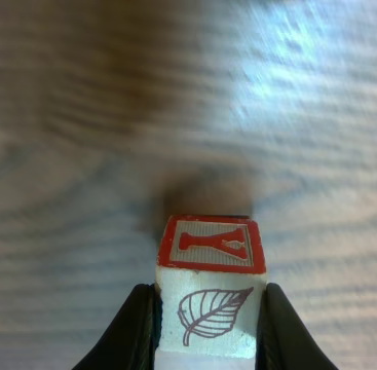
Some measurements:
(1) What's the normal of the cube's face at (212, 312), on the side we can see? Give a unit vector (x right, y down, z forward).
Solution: x=-0.10, y=0.29, z=-0.95
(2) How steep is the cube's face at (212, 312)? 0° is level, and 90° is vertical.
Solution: 9°.
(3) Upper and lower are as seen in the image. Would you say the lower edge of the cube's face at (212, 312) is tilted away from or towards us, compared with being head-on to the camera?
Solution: Away.
